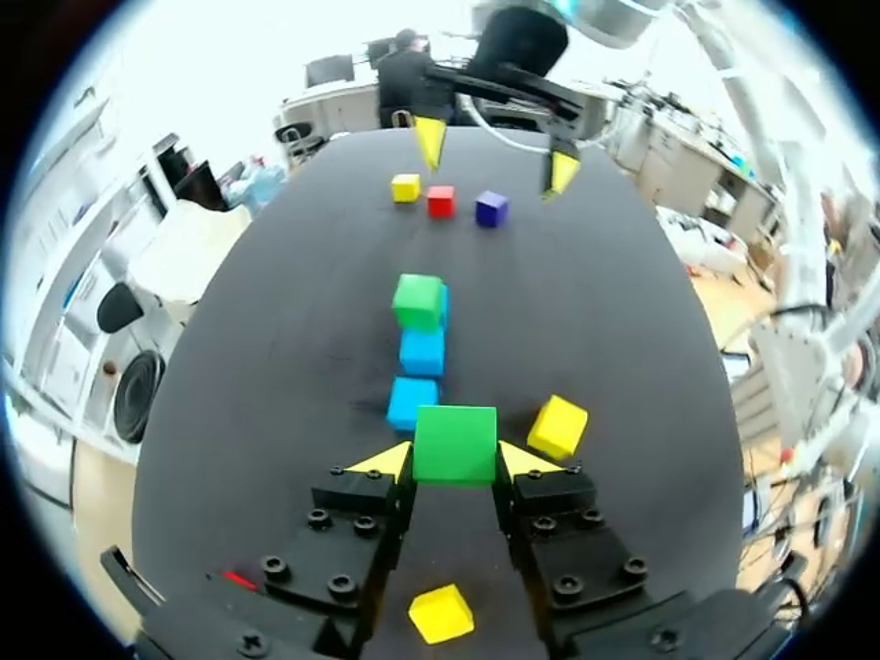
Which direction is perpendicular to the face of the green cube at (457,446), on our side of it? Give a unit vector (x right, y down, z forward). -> x=-0.04, y=-0.54, z=-0.84
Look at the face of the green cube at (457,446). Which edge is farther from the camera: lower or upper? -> upper
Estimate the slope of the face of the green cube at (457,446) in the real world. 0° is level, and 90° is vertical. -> 1 degree
